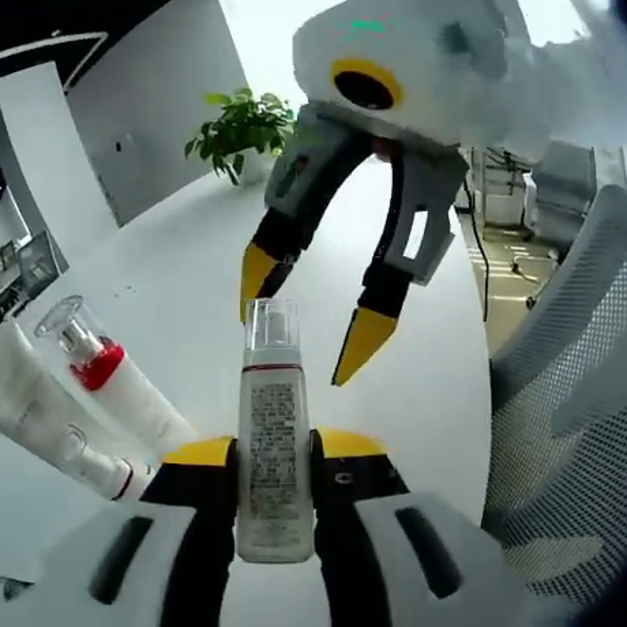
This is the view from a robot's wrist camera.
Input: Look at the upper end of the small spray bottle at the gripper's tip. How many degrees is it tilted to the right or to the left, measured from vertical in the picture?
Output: left by 1 deg
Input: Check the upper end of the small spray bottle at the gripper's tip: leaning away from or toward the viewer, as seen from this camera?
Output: away
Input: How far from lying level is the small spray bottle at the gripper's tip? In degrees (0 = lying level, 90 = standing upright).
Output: 16 deg
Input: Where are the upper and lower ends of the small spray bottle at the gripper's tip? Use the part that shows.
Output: x=270, y=300 and x=276, y=562
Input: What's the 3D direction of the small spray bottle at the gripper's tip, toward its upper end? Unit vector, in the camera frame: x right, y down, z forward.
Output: [-0.10, -0.83, 0.55]
